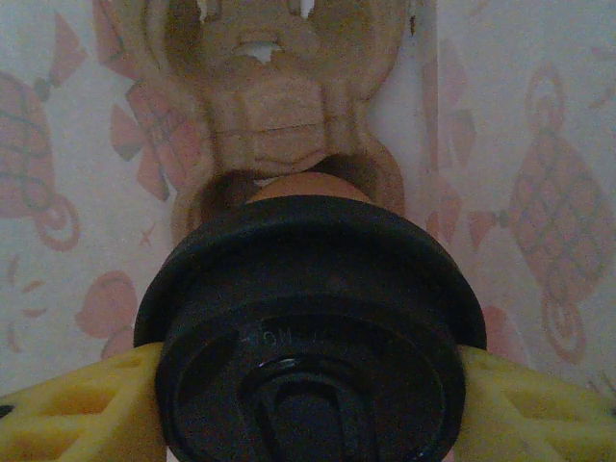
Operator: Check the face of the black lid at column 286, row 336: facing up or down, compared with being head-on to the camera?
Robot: Down
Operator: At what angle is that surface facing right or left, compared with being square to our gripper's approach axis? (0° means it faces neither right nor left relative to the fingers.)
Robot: 2° right
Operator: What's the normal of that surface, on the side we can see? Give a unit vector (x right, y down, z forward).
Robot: (0.03, 0.37, -0.93)
